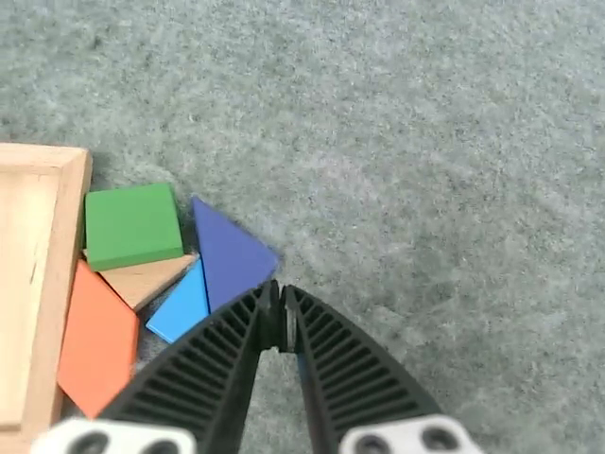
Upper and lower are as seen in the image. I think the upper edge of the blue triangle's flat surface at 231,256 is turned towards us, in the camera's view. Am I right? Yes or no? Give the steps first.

Normal (right, down, forward): x=0.21, y=-0.35, z=-0.91
Result: No

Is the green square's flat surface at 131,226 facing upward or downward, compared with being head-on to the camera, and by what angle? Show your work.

Normal (right, down, forward): x=0.21, y=-0.46, z=-0.87
Result: Upward by 27 degrees

